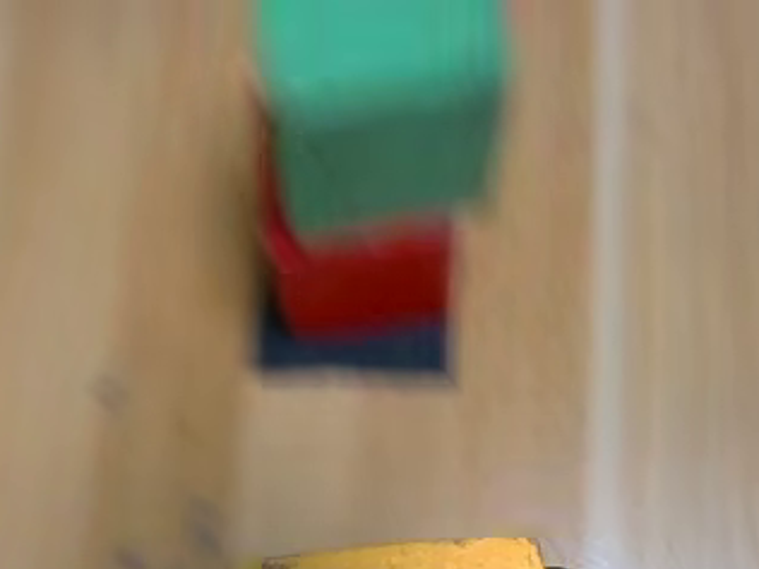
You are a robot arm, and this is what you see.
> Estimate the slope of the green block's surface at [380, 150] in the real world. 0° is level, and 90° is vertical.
87 degrees
